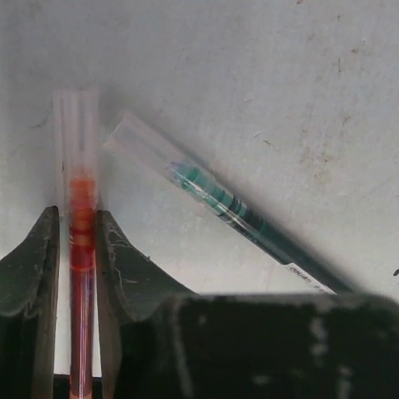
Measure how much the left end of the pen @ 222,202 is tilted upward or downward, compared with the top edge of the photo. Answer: 38° upward
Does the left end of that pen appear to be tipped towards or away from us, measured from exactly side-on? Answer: Towards us
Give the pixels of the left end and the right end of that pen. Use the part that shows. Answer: 118,123 and 346,298
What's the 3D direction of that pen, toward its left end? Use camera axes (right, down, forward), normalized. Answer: x=-0.71, y=-0.55, z=-0.45
